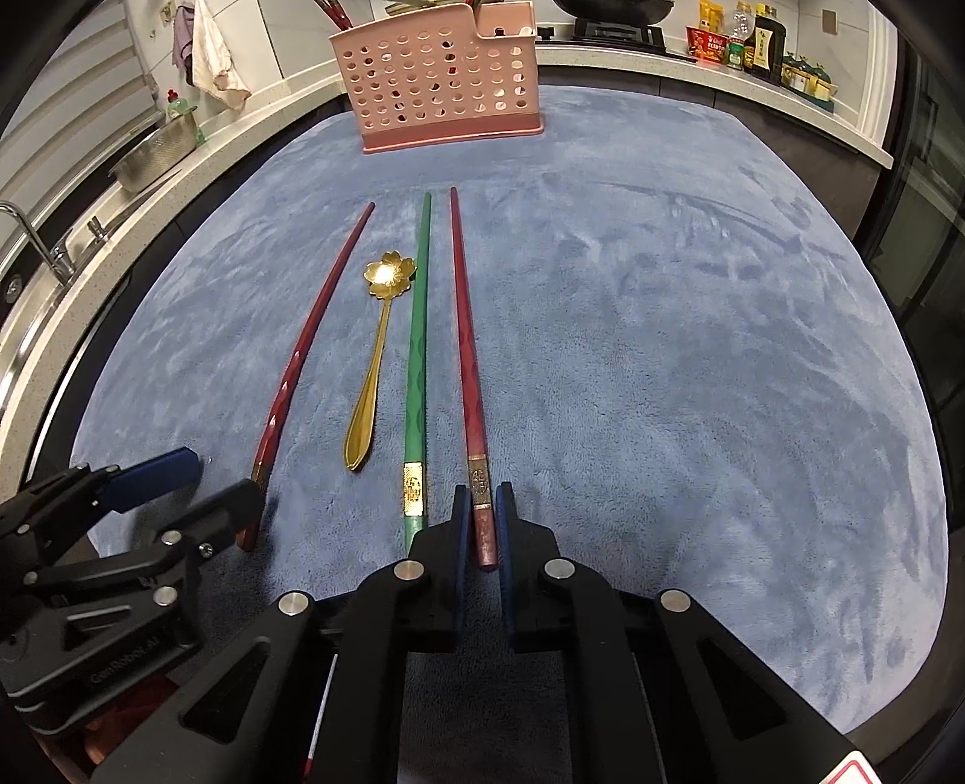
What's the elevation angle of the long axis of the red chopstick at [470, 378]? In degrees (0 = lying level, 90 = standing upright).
1°

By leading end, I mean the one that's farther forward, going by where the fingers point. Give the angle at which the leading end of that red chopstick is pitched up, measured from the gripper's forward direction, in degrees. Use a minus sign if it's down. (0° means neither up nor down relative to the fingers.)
44

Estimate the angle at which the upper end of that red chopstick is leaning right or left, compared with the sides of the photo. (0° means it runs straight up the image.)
left by 5°

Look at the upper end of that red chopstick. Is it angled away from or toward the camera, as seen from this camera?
away

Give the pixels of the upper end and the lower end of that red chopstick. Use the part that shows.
[454, 187] and [489, 570]

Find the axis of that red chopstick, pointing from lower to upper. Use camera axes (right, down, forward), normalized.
[-0.09, -0.83, 0.54]

